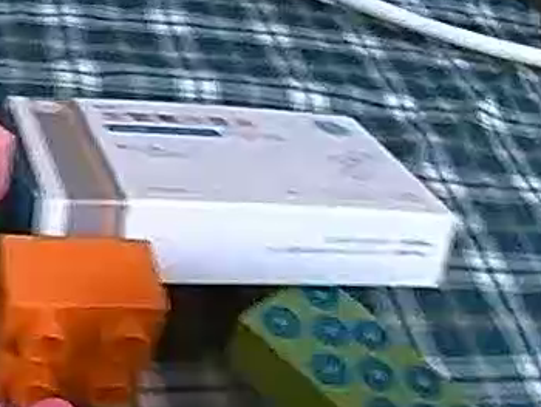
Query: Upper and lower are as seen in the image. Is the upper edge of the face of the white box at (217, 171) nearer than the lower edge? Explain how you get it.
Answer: Normal (right, down, forward): x=0.21, y=-0.89, z=-0.41
Result: No
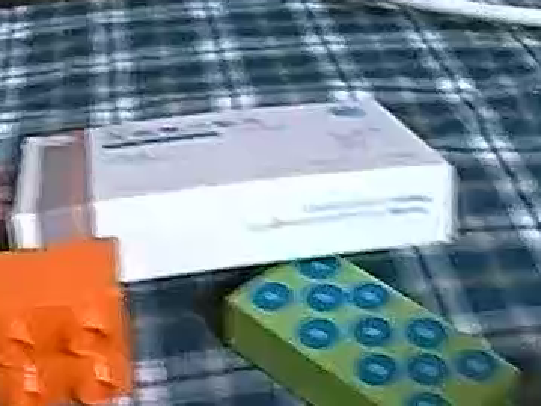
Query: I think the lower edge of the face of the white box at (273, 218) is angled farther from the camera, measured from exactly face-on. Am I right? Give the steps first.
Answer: Normal (right, down, forward): x=0.19, y=0.25, z=-0.95
Result: Yes
